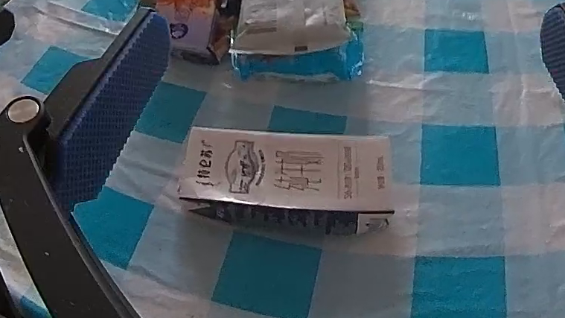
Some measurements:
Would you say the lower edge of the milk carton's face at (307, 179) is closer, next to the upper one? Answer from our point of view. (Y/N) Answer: Y
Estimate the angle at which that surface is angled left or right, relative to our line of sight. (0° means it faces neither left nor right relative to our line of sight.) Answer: 0 degrees
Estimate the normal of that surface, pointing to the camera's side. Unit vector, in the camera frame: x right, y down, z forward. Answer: [-0.05, -0.39, -0.92]
